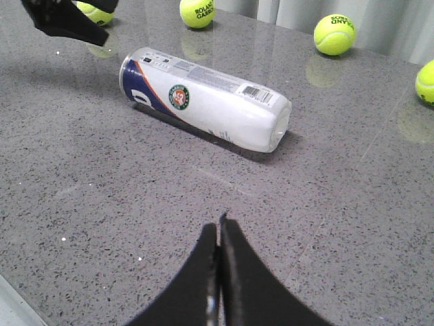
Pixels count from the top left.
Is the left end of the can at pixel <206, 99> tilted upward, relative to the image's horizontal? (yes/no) yes
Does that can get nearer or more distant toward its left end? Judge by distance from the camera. more distant
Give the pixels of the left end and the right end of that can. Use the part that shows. <122, 63> and <286, 132>
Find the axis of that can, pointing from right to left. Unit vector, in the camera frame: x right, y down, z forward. x=-0.83, y=-0.42, z=0.36
